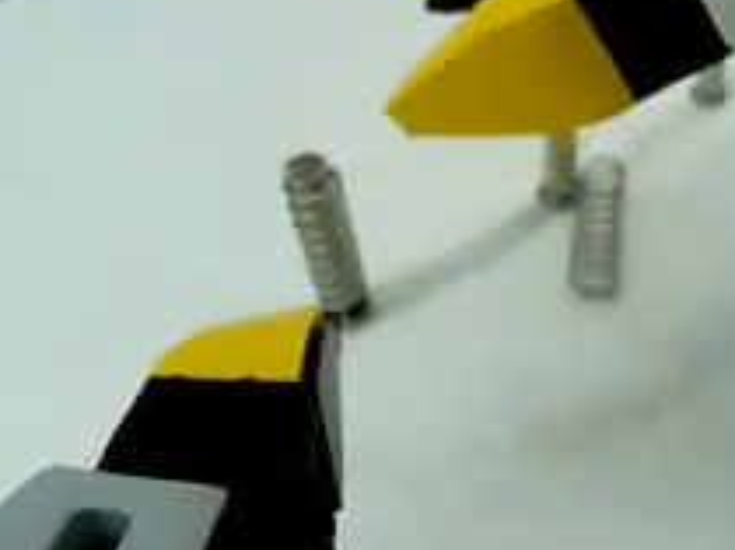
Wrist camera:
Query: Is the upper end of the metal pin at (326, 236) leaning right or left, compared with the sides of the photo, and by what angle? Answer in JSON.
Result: {"direction": "left", "degrees": 15}
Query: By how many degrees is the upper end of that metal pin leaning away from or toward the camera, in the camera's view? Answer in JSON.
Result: {"direction": "toward", "degrees": 43}
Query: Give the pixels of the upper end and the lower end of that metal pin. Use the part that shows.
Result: (305, 154) and (350, 318)
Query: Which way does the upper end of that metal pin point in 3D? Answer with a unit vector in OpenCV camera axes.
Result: x=-0.16, y=-0.68, z=-0.72
